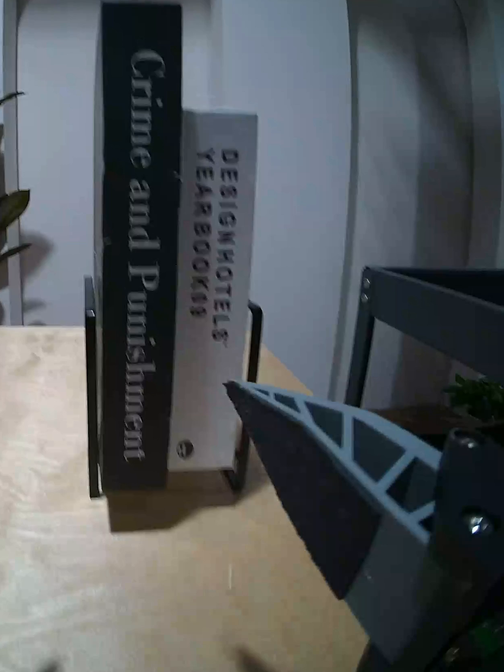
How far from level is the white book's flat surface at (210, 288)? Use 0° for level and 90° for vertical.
90°.
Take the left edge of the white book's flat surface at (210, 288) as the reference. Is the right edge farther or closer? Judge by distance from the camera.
Farther.
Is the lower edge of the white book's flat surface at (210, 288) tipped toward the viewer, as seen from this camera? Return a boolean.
False
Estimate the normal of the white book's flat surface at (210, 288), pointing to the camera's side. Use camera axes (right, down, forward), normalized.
(0.40, 0.32, -0.86)
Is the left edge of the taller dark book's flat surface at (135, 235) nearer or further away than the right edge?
Nearer.
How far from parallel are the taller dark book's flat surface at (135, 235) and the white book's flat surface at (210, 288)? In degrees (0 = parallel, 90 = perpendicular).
1°.
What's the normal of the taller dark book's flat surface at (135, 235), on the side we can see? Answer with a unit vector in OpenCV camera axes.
(0.42, 0.32, -0.85)
